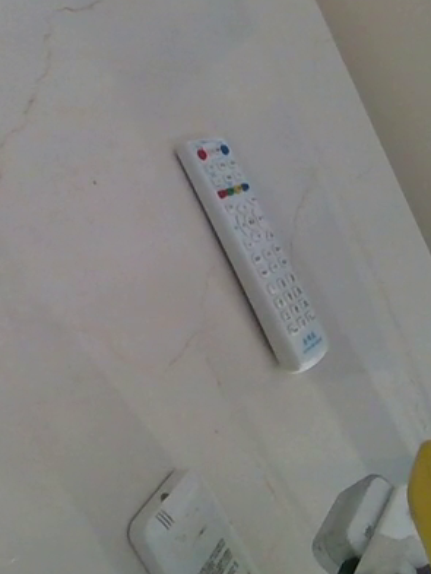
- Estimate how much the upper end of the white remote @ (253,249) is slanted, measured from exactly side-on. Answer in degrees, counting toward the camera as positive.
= 0
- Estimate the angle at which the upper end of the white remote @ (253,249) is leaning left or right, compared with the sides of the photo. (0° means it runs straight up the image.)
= 27 deg left
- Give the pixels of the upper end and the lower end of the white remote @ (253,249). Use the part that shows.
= (195,136) and (313,366)
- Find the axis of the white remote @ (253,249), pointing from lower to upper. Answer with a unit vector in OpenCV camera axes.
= [-0.44, -0.90, -0.03]
